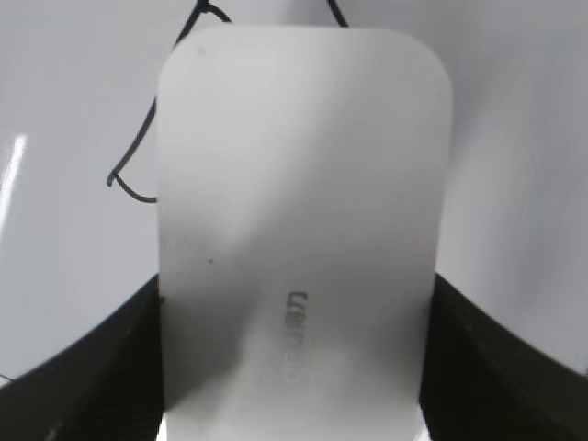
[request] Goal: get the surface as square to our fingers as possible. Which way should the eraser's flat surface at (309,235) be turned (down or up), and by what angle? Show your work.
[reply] Normal (right, down, forward): (0.00, 0.23, -0.97)
Fingers: (-0.02, -0.45, 0.89)
Result: turn it 13 degrees down
